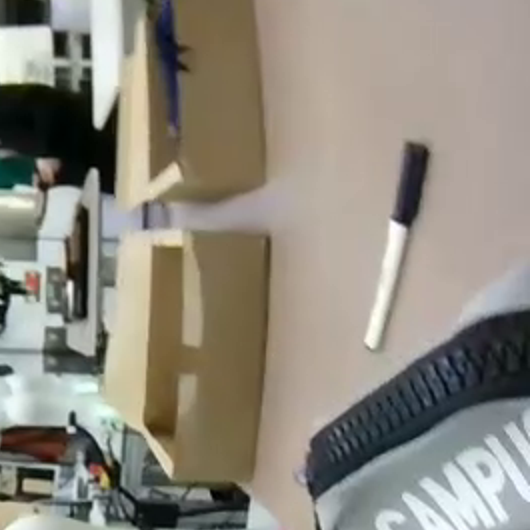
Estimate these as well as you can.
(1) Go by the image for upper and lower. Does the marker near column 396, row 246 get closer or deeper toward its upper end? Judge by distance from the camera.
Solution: Closer
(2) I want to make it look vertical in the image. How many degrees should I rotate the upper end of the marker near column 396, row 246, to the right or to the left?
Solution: Turn it to the left by 13°
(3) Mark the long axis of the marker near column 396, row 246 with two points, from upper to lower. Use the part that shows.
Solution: column 418, row 143 and column 369, row 348
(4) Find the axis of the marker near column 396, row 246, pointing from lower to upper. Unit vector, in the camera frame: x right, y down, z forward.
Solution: [0.17, -0.87, -0.46]
